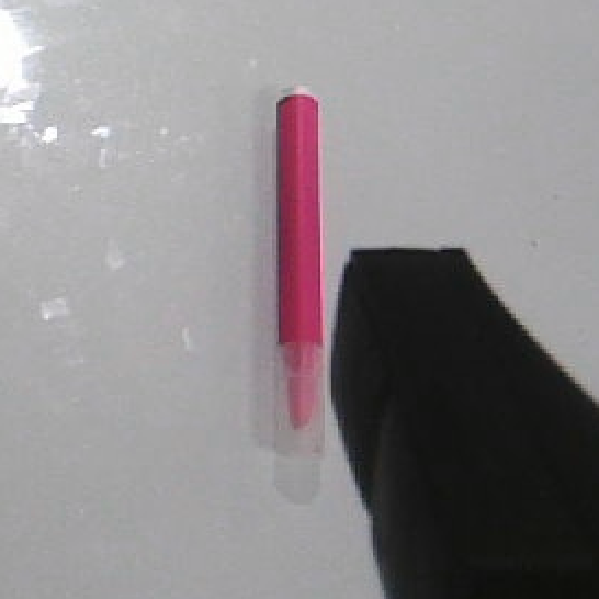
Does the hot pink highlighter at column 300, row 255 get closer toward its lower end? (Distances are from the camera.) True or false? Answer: true
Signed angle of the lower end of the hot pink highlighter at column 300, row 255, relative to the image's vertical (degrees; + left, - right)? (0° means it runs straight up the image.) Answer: -1
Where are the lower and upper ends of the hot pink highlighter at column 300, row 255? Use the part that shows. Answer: column 303, row 429 and column 298, row 91
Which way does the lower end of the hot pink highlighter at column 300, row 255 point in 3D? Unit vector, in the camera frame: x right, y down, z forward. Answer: [0.00, 0.97, -0.24]
